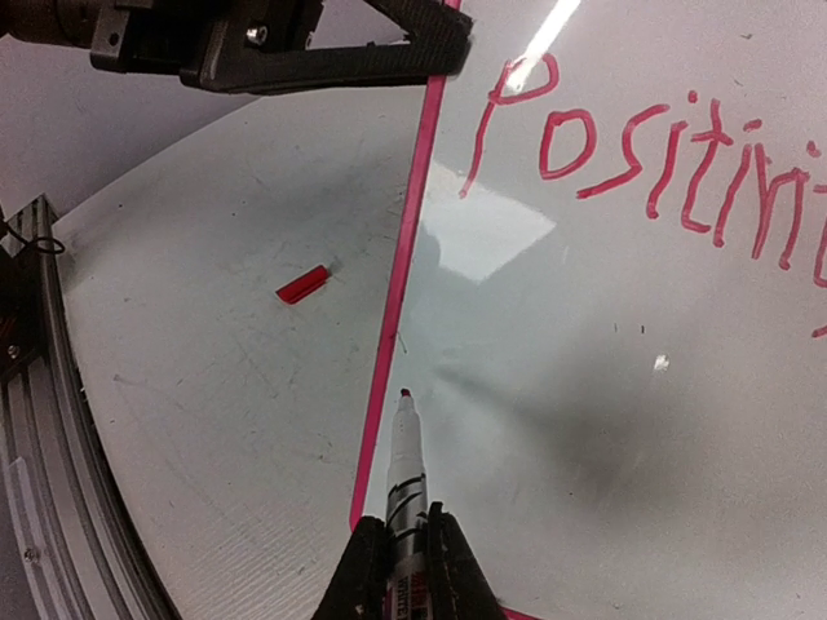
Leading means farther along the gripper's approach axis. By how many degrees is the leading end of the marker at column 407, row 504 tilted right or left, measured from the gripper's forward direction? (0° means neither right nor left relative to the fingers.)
0 degrees
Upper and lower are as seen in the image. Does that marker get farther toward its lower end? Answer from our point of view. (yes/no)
no
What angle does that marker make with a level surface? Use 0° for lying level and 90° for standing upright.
32 degrees
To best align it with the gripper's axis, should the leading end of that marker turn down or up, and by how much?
turn it 6 degrees up
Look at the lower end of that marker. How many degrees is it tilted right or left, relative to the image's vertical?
1 degree right
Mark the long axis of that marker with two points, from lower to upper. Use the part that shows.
column 408, row 619 and column 405, row 389
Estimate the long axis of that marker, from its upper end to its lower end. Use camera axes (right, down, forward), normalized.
(0.02, 0.35, -0.94)
